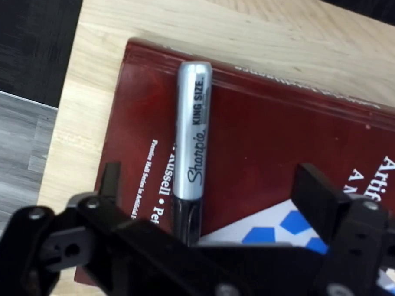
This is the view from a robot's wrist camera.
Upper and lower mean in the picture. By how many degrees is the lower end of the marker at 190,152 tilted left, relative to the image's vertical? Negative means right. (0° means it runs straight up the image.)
3

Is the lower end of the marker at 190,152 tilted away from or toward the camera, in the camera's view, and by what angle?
away by 20°

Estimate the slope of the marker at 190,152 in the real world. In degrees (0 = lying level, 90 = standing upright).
2°

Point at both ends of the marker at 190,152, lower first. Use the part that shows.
184,245 and 195,61

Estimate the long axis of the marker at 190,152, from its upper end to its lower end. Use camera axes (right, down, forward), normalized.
(-0.06, 0.95, 0.30)

